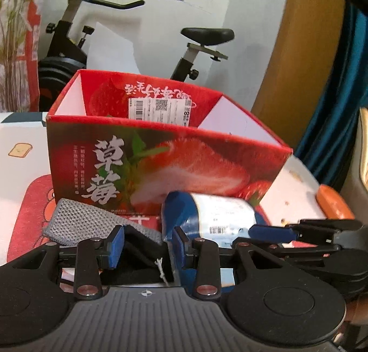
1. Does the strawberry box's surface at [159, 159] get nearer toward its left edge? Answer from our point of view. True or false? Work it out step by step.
Normal (right, down, forward): x=0.29, y=0.64, z=-0.71
Result: True
